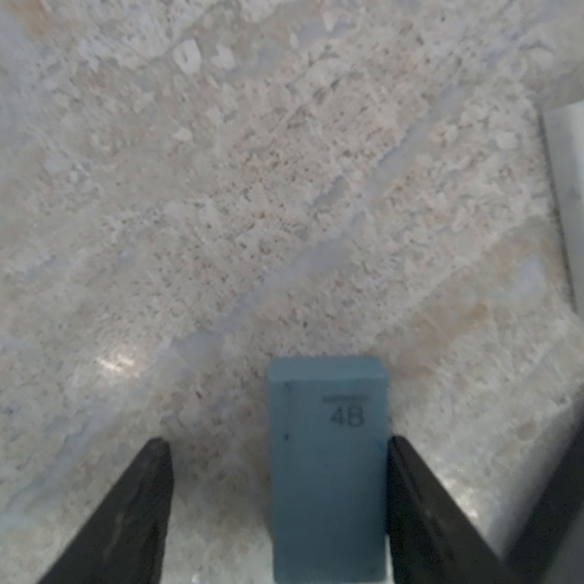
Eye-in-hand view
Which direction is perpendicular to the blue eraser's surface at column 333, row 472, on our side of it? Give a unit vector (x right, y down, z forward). [-0.03, 0.20, -0.98]
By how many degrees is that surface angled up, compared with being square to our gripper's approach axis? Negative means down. 25
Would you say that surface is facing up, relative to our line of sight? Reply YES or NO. NO
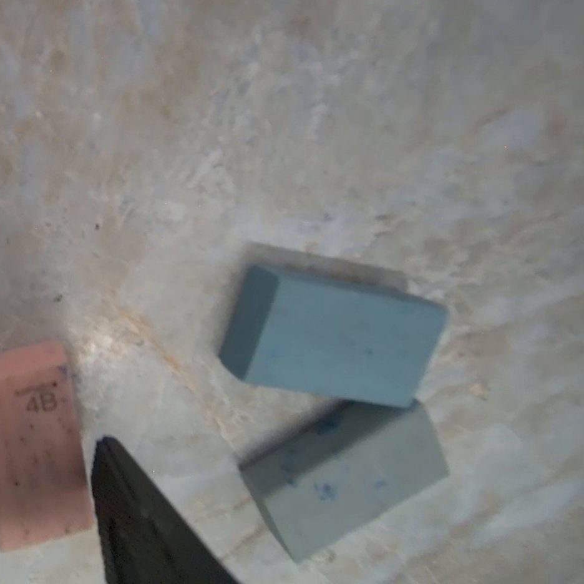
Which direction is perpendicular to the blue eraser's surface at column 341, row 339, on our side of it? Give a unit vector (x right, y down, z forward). [0.63, 0.36, -0.69]
